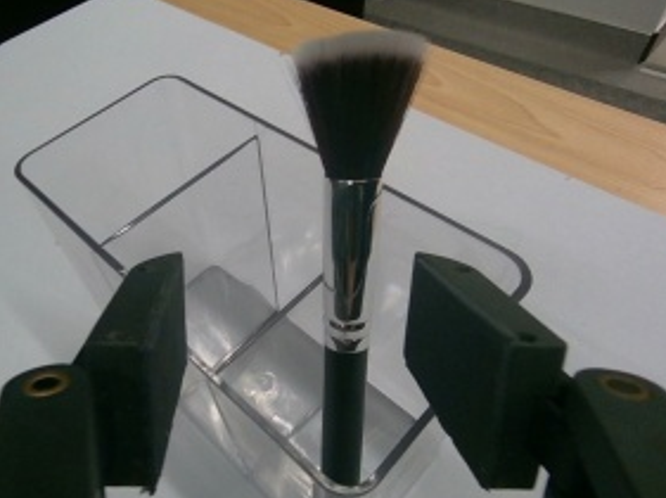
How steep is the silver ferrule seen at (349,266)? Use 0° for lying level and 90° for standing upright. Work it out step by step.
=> Ends: upper (352,181); lower (346,350)
Axis, lower to upper (right, down, forward): x=0.02, y=-0.92, z=-0.40
Up: x=0.01, y=-0.64, z=-0.77
Result: 63 degrees.
